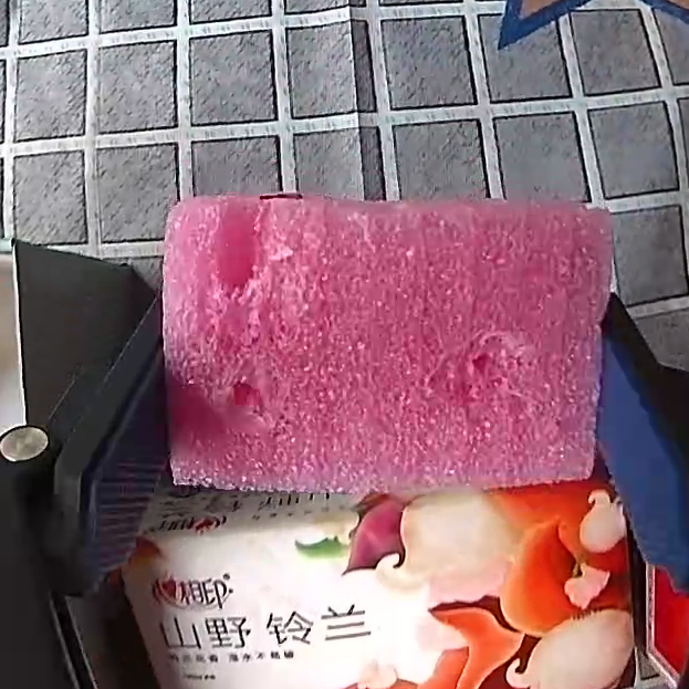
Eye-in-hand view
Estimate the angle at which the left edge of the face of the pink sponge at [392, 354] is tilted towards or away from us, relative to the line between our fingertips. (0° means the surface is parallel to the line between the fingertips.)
4 degrees towards
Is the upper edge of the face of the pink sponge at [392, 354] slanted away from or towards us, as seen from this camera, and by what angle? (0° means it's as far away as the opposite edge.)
12 degrees towards
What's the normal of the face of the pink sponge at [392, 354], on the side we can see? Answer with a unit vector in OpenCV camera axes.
(0.03, 0.20, -0.98)
